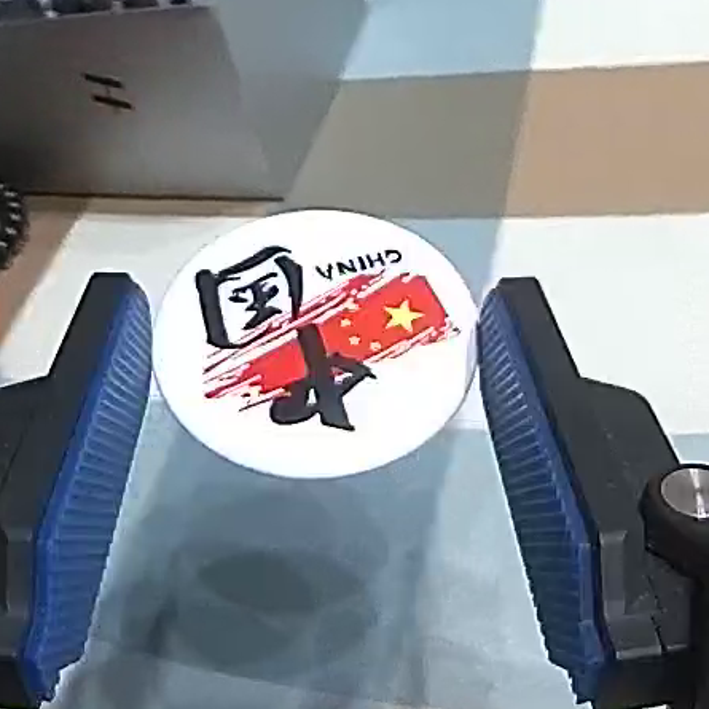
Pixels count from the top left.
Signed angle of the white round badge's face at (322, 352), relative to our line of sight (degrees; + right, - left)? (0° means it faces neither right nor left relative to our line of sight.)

-5

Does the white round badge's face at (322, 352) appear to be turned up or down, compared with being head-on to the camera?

up

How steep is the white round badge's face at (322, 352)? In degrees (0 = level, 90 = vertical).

18°

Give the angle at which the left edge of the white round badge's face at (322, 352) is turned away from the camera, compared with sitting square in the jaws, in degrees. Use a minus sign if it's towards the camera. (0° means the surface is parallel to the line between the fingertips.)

5

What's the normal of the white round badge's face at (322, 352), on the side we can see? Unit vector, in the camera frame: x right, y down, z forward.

(-0.04, -0.42, -0.91)

